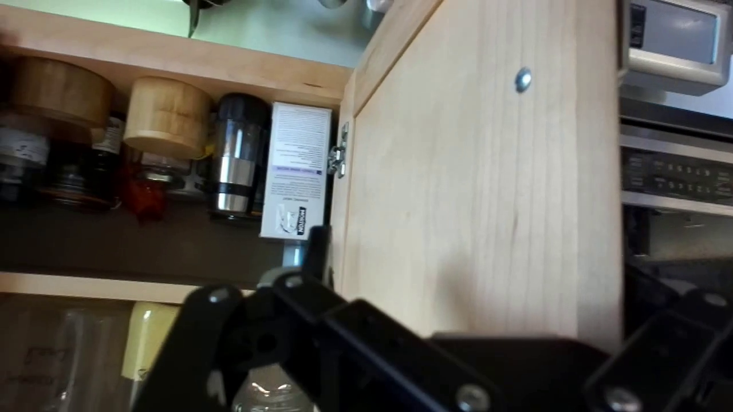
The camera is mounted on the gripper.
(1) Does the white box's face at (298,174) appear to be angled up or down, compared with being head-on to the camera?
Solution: up
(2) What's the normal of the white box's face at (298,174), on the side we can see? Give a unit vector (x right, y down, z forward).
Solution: x=0.17, y=-0.15, z=-0.97
